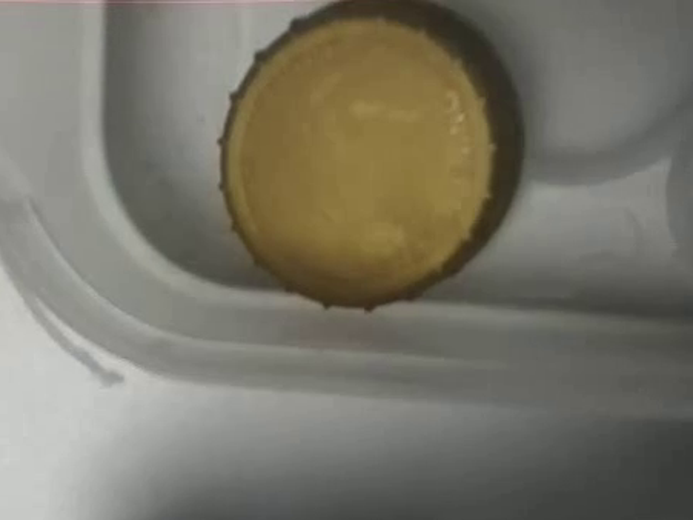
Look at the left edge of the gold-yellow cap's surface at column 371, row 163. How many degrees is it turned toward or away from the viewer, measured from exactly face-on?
9 degrees away from the viewer.
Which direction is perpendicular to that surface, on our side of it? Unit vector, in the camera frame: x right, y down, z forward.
x=-0.17, y=0.21, z=-0.96
